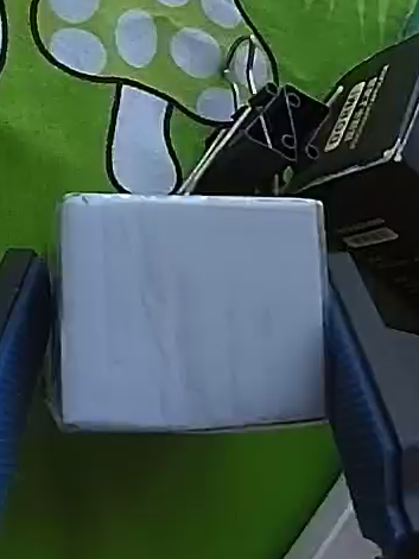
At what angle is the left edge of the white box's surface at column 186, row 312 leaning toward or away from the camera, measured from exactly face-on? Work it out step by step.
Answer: Normal (right, down, forward): x=0.18, y=-0.05, z=-0.98
Result: 9 degrees toward the camera
